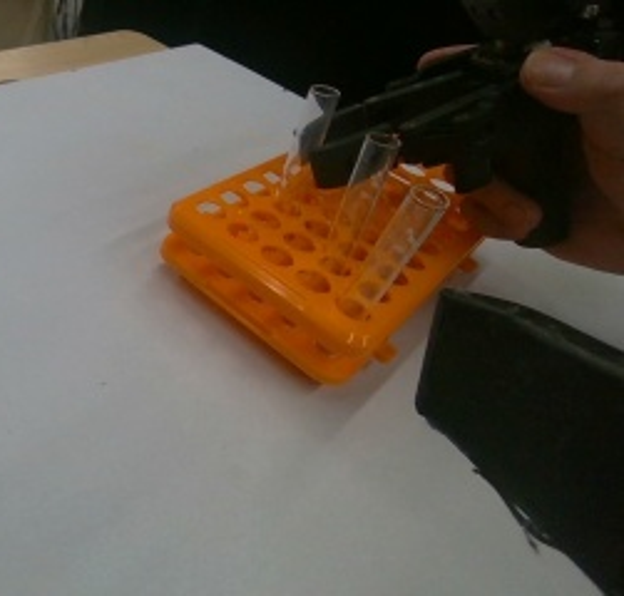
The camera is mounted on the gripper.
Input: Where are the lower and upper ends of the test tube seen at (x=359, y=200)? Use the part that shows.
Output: (x=333, y=263) and (x=386, y=132)
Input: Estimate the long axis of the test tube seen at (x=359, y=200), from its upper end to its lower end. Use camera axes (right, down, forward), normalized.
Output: x=-0.26, y=0.69, z=0.67
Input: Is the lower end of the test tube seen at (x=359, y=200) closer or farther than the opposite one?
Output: Farther
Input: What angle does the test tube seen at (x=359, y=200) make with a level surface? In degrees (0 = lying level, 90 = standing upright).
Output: 80 degrees
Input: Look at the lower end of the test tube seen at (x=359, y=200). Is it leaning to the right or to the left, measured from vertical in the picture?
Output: To the left
